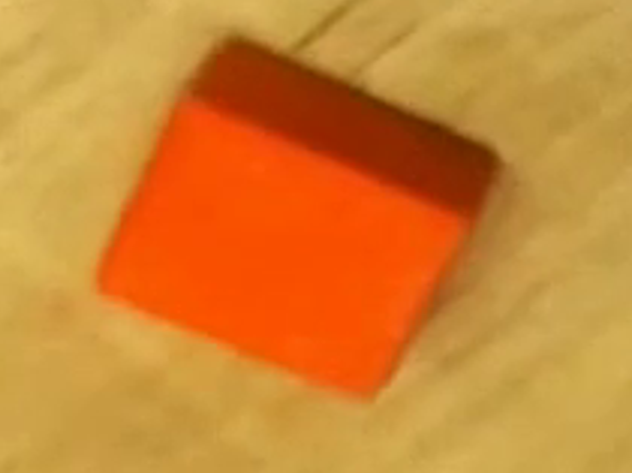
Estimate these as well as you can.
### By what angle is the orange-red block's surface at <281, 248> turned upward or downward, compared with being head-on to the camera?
downward by 29 degrees

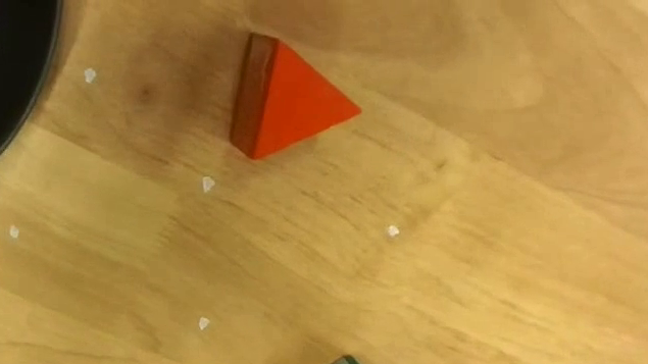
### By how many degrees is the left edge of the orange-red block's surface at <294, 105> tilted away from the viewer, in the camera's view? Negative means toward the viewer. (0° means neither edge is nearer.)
-18

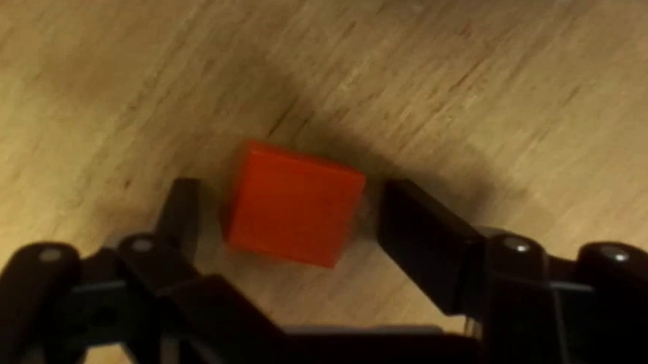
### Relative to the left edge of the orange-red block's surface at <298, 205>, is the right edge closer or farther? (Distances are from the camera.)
farther

